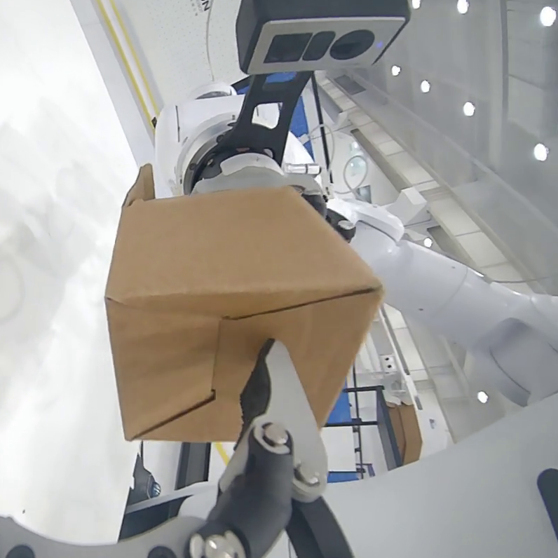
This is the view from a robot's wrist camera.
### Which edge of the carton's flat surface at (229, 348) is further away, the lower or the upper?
lower

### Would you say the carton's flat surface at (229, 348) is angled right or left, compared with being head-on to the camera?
right

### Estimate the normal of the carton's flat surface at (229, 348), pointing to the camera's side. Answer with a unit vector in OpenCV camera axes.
[0.29, 0.54, -0.79]

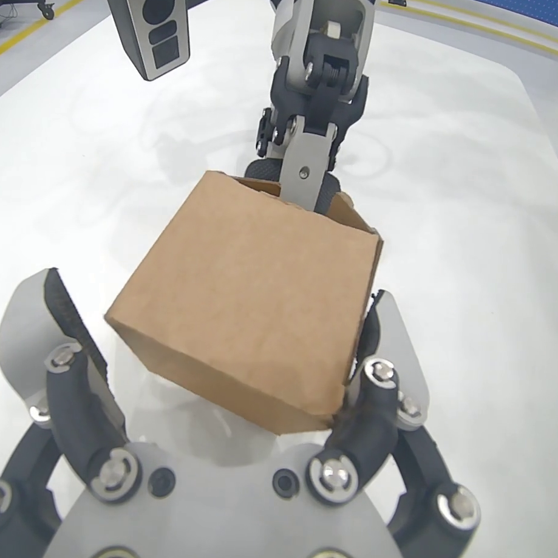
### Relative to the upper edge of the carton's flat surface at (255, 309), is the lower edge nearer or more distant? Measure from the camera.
nearer

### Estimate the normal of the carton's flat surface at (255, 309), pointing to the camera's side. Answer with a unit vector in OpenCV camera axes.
[0.30, -0.47, -0.83]

